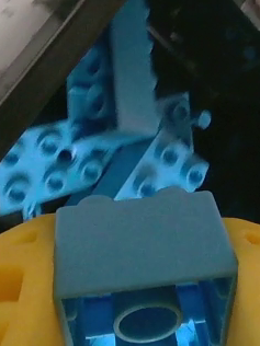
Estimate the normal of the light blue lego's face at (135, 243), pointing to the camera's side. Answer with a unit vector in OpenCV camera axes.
(-0.07, -0.73, -0.68)
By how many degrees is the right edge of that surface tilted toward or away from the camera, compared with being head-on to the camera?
5 degrees toward the camera.
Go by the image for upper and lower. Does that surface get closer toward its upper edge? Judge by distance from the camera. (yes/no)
No.
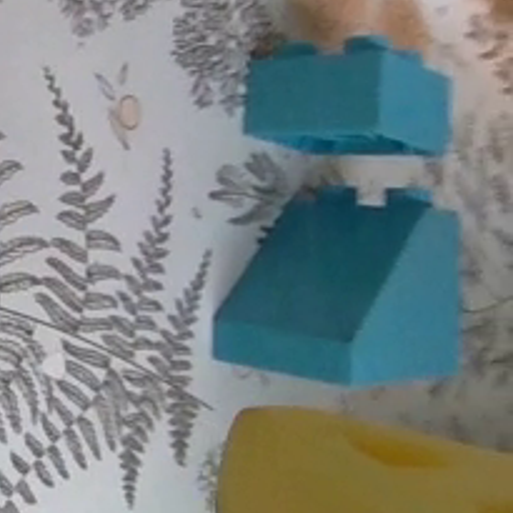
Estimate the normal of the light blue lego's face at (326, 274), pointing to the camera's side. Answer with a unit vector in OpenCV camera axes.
(-0.30, -0.73, -0.62)
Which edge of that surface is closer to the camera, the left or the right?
The right edge.
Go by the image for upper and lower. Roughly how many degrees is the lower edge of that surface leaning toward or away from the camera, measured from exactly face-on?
48 degrees toward the camera.
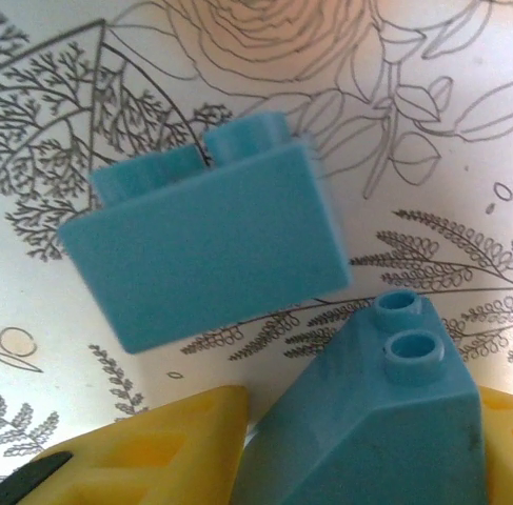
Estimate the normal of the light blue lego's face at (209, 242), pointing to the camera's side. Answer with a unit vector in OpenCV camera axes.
(-0.16, 0.32, -0.93)
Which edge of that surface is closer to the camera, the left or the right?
The right edge.
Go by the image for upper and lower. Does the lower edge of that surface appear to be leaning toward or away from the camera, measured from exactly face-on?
Away from the camera.
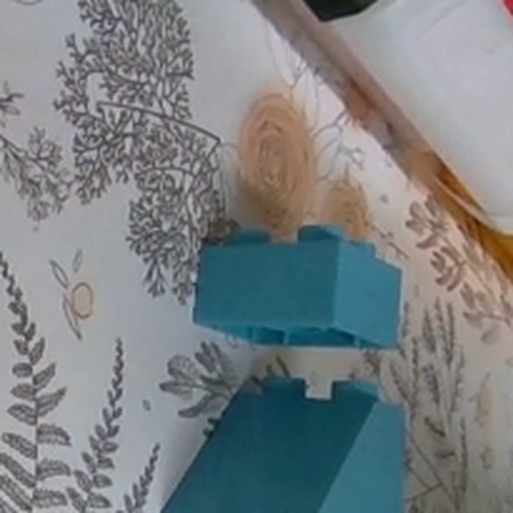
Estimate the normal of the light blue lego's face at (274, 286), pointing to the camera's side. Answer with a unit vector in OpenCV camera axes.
(-0.48, -0.19, -0.86)
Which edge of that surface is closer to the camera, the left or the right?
The right edge.
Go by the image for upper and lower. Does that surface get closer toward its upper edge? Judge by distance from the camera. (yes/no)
No.
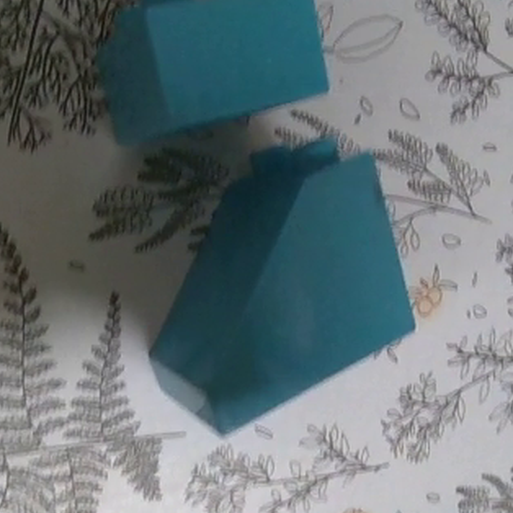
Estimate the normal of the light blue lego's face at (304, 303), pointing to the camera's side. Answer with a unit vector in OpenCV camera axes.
(0.46, 0.07, -0.89)
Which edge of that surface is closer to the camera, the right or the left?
The left edge.
